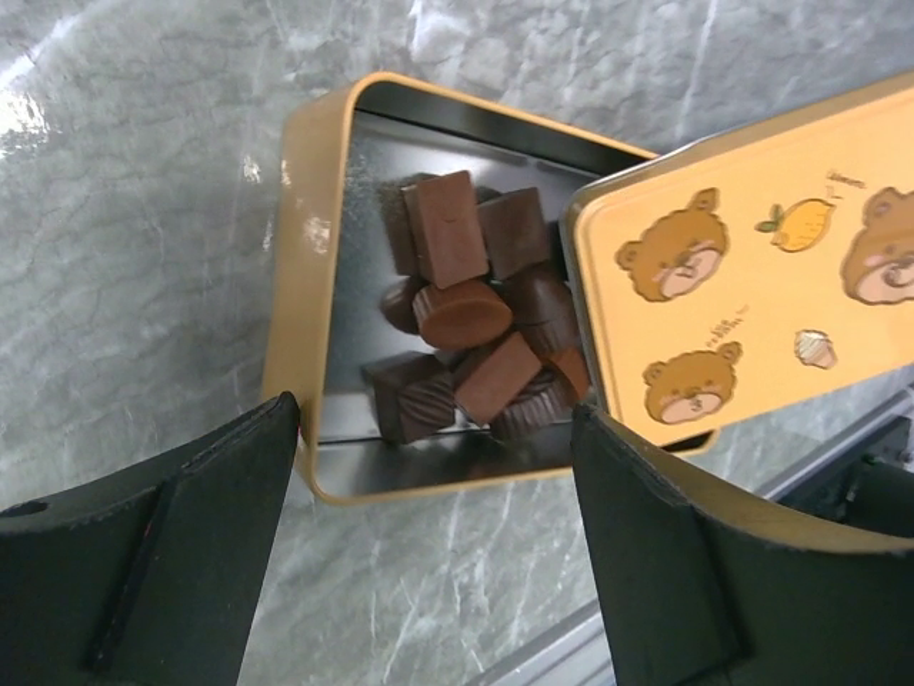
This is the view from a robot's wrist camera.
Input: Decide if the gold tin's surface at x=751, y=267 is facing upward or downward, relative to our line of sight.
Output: Down.
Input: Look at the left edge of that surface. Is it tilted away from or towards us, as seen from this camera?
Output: Towards.
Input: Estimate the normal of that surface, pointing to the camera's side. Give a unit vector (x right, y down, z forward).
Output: x=0.14, y=0.46, z=-0.88
